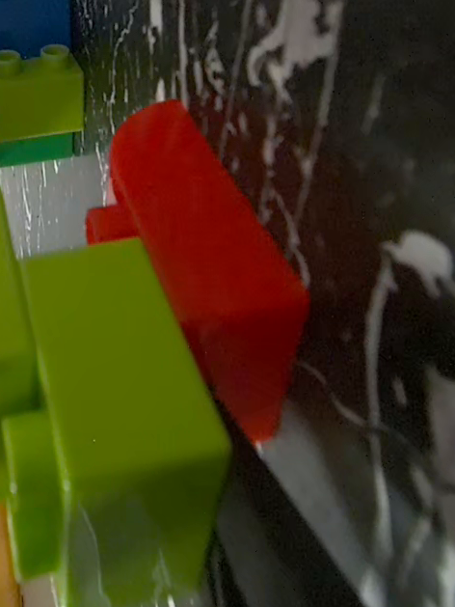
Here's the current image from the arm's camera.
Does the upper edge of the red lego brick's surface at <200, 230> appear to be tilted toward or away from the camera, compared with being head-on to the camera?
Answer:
Away
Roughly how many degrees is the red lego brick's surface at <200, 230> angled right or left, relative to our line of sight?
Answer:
Left by 3 degrees
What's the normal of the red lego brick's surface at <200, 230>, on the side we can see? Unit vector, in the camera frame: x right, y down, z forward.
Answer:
x=-0.01, y=-0.66, z=-0.75
